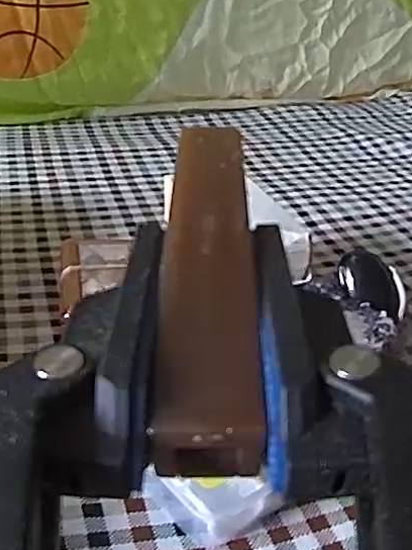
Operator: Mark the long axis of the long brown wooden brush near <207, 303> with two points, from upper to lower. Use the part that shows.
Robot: <212, 128> and <201, 477>
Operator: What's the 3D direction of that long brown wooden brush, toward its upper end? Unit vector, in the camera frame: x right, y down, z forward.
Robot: x=0.02, y=-0.64, z=0.76
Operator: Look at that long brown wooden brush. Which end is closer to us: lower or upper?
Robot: Lower.
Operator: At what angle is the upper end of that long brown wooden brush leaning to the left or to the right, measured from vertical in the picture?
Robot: 2° right.
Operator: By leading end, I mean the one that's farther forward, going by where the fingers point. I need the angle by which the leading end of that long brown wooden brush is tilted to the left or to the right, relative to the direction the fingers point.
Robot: 2° right.
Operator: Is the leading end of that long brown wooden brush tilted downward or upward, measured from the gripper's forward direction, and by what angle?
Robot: 7° up.
